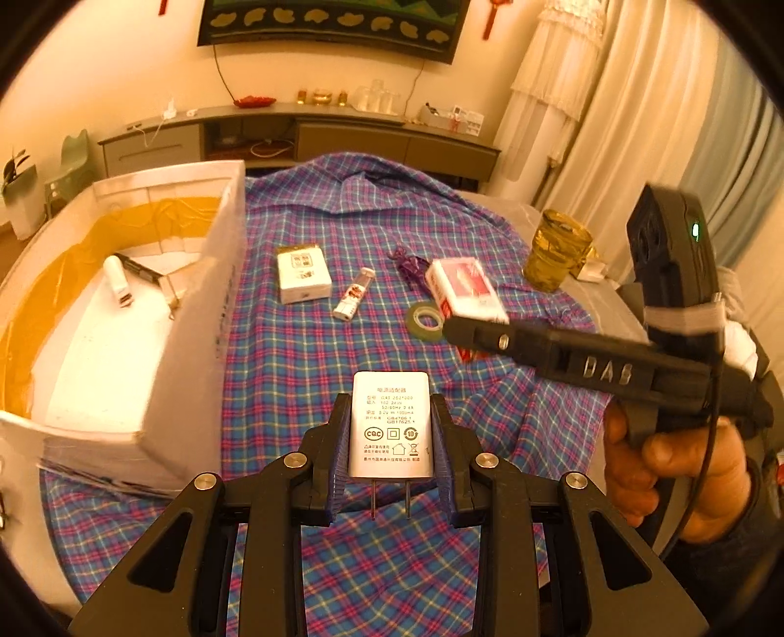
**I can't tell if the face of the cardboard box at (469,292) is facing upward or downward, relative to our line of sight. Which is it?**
upward

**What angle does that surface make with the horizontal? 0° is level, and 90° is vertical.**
12°

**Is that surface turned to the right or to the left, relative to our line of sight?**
to the right

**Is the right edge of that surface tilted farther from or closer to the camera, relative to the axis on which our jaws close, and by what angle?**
farther from the camera by 10°

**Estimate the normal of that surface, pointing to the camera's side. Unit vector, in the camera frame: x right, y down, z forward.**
[0.21, -0.52, -0.83]

